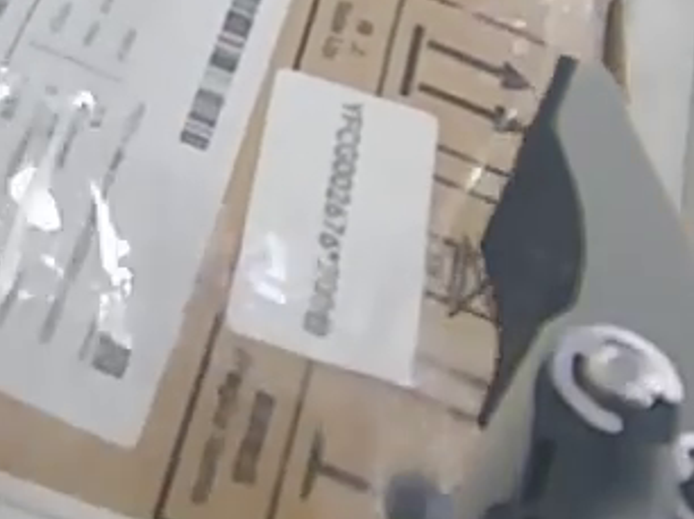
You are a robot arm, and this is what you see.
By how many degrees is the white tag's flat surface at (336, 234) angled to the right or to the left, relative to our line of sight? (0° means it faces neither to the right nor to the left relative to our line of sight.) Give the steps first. Normal (right, down, forward): [0.36, -0.36, -0.86]
Result: right by 22°
